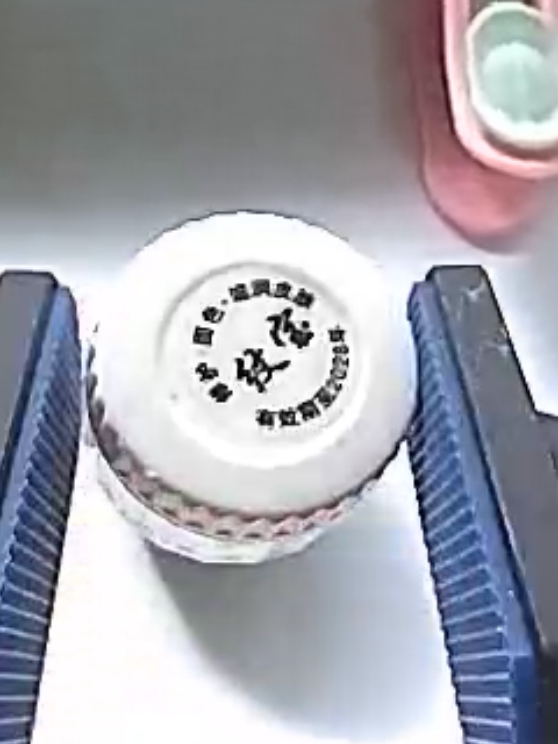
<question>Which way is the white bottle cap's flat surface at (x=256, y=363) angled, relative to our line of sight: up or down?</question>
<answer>up</answer>
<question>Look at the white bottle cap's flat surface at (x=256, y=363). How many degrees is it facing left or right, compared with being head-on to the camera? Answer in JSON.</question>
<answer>{"direction": "right", "degrees": 7}</answer>
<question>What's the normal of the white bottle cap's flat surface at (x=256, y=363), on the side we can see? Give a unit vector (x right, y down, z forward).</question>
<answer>[0.12, -0.32, -0.94]</answer>
